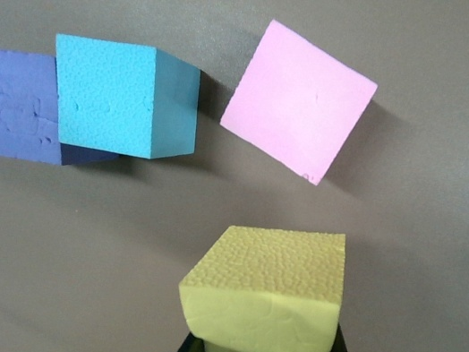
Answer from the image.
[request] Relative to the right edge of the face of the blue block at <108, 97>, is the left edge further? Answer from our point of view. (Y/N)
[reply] Y
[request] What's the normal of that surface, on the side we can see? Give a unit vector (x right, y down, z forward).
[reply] x=-0.29, y=0.12, z=-0.95
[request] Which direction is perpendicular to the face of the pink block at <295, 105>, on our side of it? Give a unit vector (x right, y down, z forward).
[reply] x=-0.28, y=0.11, z=-0.95
